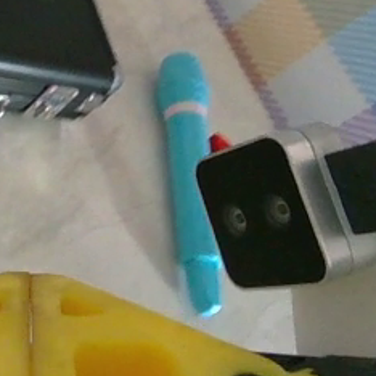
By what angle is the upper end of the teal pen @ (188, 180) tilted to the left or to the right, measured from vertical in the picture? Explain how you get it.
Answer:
Ends: upper (179, 53); lower (199, 315)
Result: 4° left
